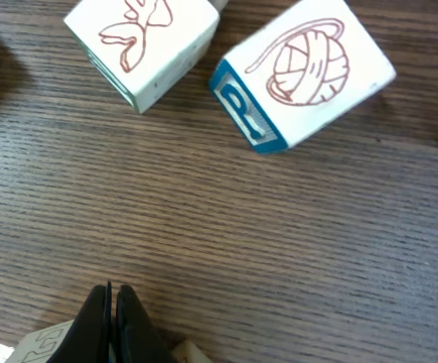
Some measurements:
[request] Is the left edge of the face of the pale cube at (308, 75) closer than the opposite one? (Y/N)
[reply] Y
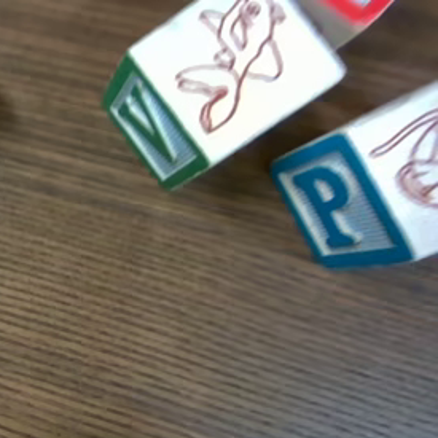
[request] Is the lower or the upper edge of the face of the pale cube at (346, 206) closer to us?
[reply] the upper edge
